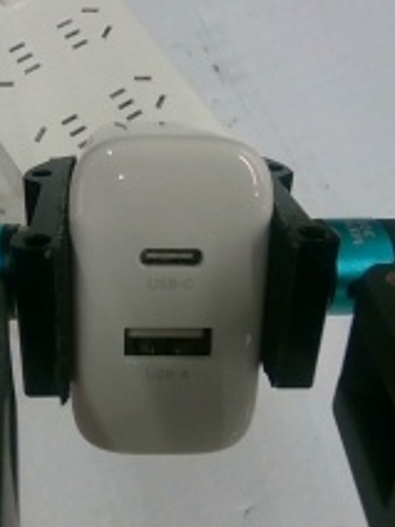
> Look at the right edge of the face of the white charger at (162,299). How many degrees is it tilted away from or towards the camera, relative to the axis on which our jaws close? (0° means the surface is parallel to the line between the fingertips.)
towards by 1 deg
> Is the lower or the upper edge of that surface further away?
lower
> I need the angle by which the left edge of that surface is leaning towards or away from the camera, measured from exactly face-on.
towards by 5 deg
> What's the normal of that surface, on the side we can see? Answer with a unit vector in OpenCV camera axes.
x=0.15, y=0.26, z=-0.95
